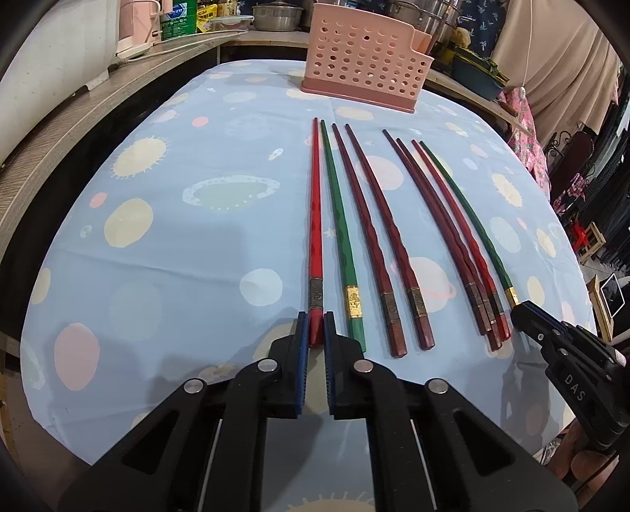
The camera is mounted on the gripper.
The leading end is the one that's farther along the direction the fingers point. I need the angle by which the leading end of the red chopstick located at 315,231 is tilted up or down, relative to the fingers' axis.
43 degrees up
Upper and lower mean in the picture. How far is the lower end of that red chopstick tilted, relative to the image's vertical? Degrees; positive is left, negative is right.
0
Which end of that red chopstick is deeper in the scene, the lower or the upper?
upper
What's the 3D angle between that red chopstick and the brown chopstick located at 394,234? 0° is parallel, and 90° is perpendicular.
8 degrees
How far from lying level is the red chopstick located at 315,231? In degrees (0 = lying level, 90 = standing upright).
0 degrees
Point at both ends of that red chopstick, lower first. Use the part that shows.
315,345 and 315,117
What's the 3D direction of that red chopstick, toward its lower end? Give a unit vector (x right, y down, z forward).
[0.00, 0.85, -0.52]
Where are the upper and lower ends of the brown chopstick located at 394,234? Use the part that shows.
345,124 and 429,349
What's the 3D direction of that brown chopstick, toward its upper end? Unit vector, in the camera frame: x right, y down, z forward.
[-0.13, -0.85, 0.51]
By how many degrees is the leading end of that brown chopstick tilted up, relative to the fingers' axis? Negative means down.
44
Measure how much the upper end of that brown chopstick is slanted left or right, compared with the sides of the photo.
20 degrees left
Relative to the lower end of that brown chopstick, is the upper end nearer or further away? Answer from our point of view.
further away
